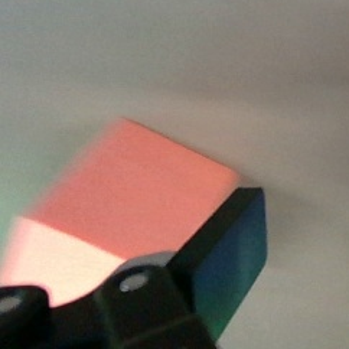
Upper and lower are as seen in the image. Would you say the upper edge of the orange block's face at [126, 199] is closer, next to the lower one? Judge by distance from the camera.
no
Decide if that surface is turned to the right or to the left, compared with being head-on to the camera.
to the right
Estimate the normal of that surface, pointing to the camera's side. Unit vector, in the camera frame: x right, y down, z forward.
x=0.20, y=-0.59, z=-0.78
